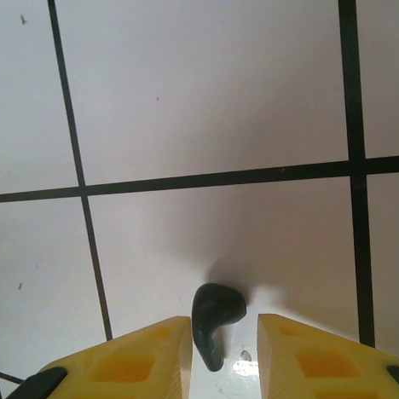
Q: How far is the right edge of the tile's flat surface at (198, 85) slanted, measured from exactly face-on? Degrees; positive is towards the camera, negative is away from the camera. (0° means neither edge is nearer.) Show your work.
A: Normal (right, down, forward): [-0.50, 0.16, -0.85]
Result: 30
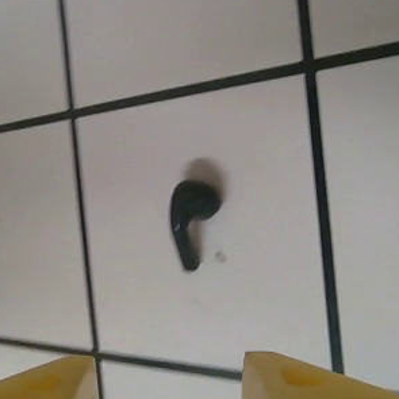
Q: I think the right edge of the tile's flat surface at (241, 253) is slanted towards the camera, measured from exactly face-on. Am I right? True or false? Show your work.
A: Normal (right, down, forward): [-0.50, 0.09, -0.86]
Result: true
